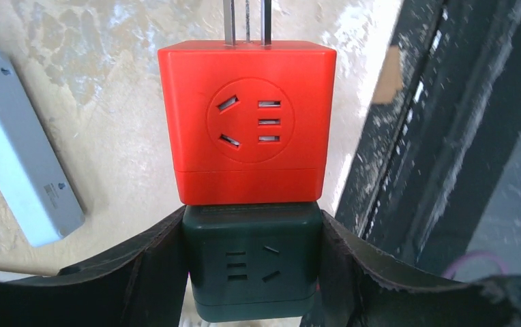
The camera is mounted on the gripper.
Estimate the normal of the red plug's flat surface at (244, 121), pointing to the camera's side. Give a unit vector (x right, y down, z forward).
(0.06, 0.43, -0.90)

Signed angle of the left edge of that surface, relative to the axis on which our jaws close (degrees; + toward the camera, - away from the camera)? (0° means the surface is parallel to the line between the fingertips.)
5

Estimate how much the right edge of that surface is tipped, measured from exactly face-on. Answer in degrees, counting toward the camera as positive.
-1

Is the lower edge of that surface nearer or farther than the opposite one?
Farther

